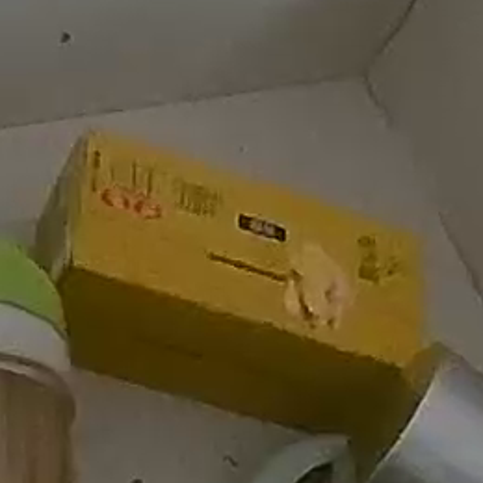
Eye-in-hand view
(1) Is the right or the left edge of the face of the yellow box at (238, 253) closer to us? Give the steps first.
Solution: Normal (right, down, forward): x=0.41, y=-0.50, z=-0.76
Result: The left edge.
